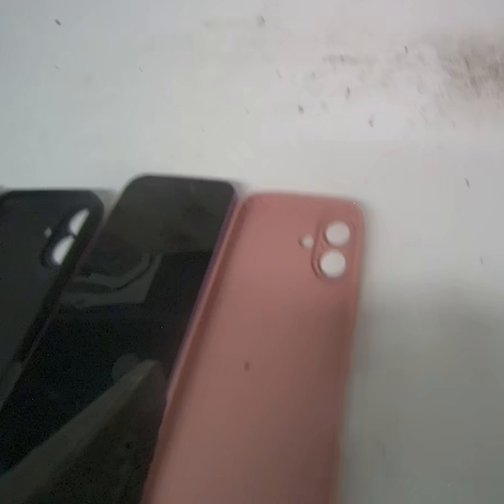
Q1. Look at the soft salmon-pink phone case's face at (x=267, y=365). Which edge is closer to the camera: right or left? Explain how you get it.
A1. Normal (right, down, forward): x=-0.22, y=-0.48, z=-0.85
Result: the right edge

